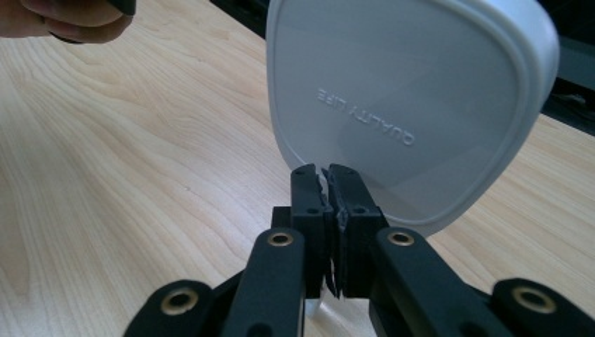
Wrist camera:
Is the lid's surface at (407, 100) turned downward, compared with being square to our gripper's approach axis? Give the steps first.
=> Normal (right, down, forward): [-0.61, 0.50, -0.61]
Fingers: [-0.01, -0.31, 0.95]
Result: yes
